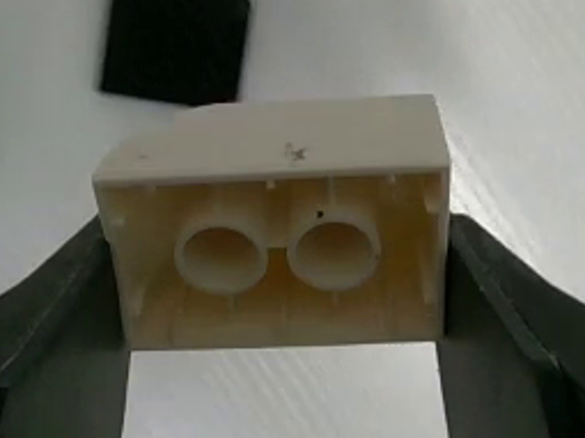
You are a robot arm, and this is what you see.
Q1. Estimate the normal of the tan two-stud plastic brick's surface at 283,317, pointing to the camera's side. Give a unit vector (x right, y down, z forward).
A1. x=0.00, y=0.58, z=-0.81

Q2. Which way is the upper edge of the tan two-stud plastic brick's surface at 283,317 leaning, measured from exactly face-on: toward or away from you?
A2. toward

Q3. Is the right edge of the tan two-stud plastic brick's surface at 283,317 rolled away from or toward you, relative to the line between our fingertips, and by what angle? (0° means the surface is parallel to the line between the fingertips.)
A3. 0 degrees

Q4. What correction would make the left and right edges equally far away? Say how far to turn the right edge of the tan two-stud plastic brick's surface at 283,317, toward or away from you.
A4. turn it away from me by 1 degree

